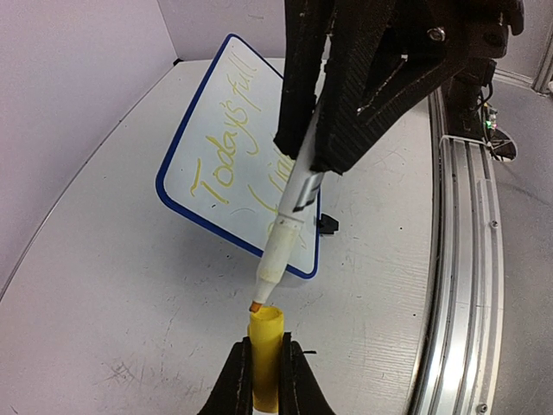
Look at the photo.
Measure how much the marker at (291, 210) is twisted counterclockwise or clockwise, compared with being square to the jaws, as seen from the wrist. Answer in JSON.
{"direction": "clockwise", "degrees": 18}

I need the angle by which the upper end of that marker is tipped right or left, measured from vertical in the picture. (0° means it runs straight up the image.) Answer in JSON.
{"direction": "right", "degrees": 17}

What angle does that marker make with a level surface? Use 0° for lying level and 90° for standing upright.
35°

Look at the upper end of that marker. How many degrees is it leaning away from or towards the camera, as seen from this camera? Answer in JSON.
{"direction": "towards", "degrees": 6}

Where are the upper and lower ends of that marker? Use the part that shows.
(322, 107) and (257, 313)

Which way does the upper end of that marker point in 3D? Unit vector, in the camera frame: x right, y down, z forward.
[0.29, -0.95, -0.09]

